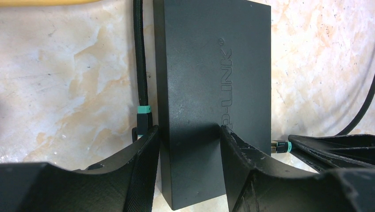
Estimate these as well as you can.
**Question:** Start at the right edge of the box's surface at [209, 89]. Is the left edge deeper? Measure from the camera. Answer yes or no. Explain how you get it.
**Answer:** Normal (right, down, forward): x=0.42, y=0.07, z=-0.90
Result: no

